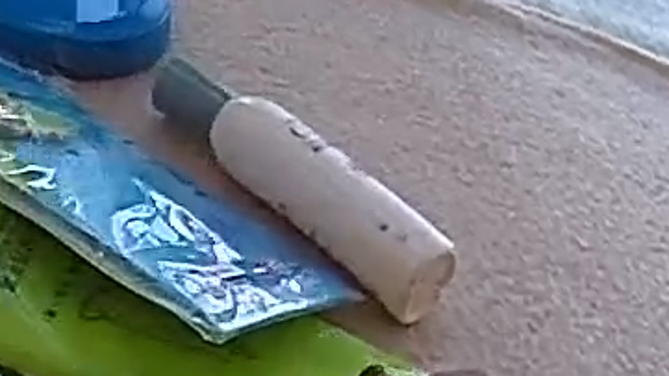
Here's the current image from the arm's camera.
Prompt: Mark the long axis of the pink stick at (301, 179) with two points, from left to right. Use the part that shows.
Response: (155, 69) and (437, 301)

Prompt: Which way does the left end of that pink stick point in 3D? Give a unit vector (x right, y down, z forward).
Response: (-0.73, -0.55, 0.41)

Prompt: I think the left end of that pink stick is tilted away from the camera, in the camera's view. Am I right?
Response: Yes

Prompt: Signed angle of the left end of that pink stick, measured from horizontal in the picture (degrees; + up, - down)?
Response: 39

